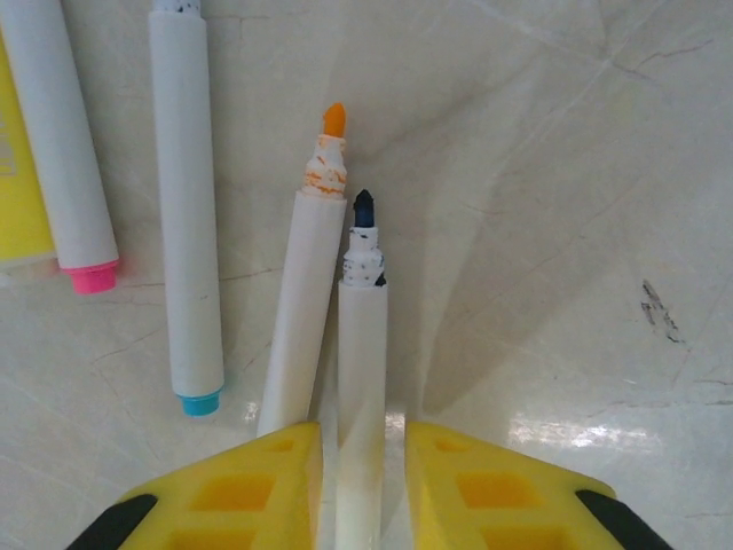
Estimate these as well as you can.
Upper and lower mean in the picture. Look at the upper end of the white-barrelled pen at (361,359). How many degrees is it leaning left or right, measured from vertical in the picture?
1 degree right

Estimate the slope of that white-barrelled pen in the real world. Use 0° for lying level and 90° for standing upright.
3 degrees

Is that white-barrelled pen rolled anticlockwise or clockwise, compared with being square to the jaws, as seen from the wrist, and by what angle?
1 degree clockwise

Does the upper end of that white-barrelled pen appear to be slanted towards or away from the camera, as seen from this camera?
towards the camera

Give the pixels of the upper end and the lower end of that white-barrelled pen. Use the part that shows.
(364,190) and (358,549)

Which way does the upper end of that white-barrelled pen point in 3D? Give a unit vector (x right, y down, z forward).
x=0.02, y=-0.97, z=-0.23

